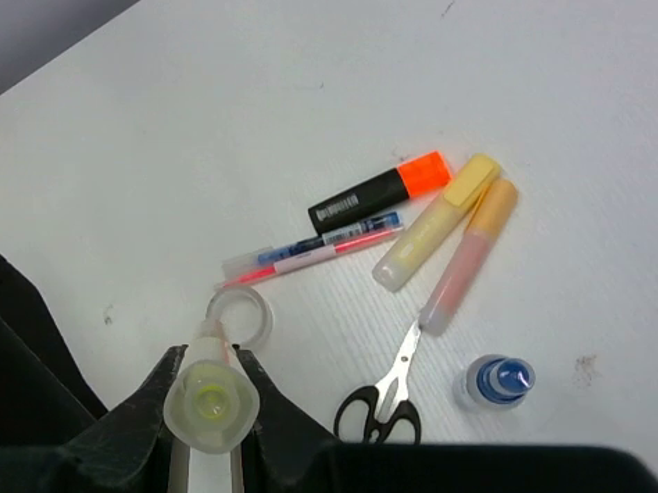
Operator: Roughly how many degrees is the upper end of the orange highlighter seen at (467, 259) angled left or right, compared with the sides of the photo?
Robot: 28° right.
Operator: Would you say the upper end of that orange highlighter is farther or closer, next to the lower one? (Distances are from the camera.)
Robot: Farther.
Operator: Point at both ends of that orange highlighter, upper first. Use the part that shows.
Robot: (509, 181) and (427, 333)
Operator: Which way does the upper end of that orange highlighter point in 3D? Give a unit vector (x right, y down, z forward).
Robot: x=0.47, y=-0.86, z=0.20
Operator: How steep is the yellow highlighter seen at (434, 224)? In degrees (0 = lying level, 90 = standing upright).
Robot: 4°.
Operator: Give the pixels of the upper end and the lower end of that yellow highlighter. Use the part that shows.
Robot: (492, 159) and (380, 283)
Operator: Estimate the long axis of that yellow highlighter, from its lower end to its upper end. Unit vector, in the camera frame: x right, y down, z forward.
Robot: x=0.65, y=-0.75, z=0.06
